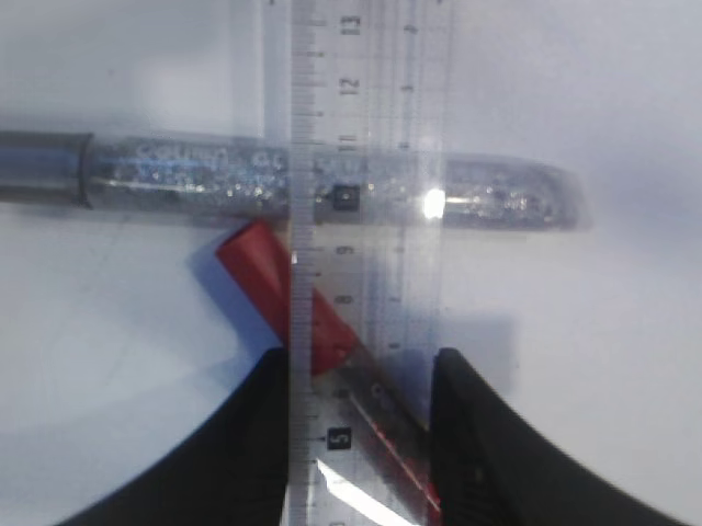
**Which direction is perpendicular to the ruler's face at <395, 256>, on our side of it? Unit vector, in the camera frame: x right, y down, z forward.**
(0.22, 0.17, -0.96)

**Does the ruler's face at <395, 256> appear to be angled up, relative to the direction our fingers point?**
yep

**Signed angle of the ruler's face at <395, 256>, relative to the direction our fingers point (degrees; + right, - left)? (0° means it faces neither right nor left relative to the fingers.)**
14

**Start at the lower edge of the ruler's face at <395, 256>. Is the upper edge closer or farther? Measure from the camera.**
closer

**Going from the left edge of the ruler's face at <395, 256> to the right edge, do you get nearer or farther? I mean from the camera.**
farther

